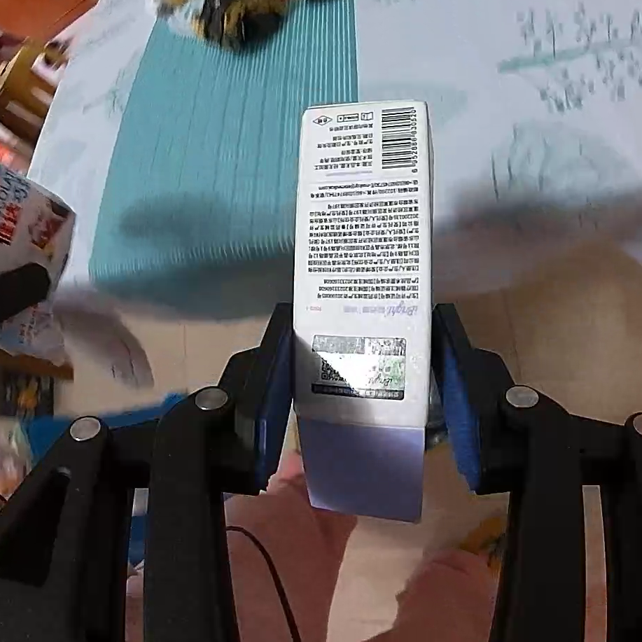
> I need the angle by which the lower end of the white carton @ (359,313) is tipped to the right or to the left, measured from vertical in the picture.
1 degree right
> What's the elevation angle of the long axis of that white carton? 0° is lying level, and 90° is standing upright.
17 degrees
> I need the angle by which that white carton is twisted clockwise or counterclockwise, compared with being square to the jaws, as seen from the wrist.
1 degree CCW
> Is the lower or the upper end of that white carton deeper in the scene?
lower
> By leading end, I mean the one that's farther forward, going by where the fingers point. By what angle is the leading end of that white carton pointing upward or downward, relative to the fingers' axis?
69 degrees up
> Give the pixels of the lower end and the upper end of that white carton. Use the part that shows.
(363,522) and (356,101)
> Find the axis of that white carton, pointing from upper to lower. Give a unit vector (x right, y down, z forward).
x=0.02, y=0.99, z=0.16
